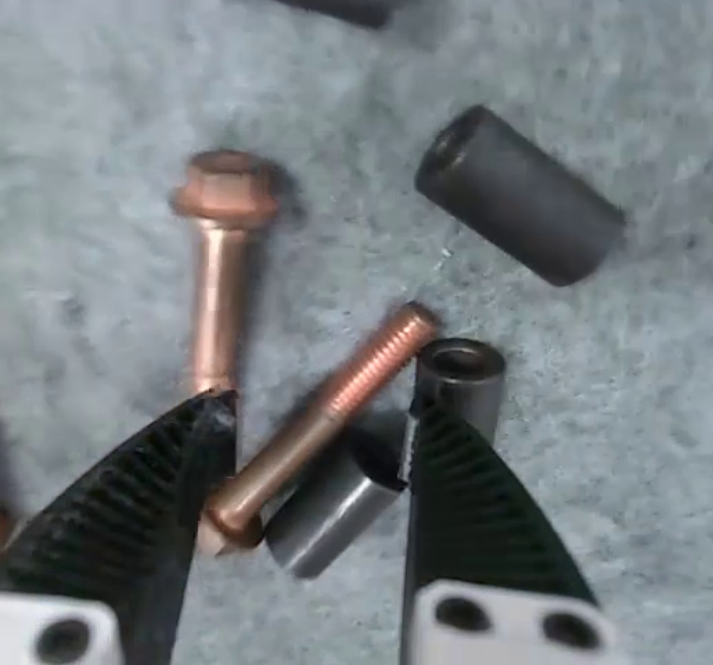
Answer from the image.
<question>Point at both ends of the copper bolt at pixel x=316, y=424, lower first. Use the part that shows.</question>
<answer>x=199, y=543 and x=428, y=310</answer>
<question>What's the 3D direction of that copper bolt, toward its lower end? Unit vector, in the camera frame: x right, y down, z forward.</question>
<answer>[-0.67, 0.71, 0.24]</answer>
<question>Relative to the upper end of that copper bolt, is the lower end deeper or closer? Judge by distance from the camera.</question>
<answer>deeper</answer>
